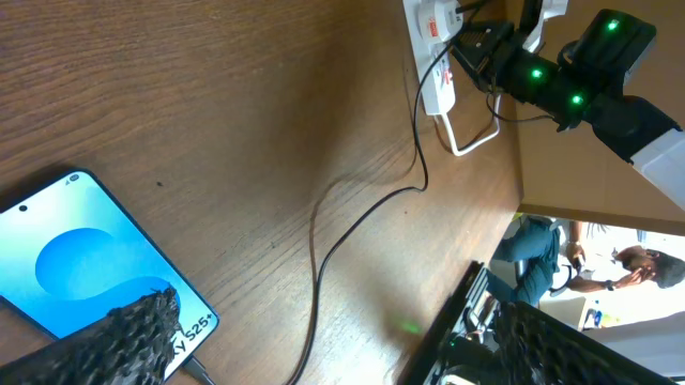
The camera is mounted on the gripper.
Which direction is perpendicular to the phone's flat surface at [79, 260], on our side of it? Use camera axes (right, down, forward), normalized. (0.72, 0.10, -0.69)
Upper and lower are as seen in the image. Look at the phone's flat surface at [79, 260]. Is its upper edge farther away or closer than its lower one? closer
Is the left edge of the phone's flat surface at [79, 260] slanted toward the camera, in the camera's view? yes
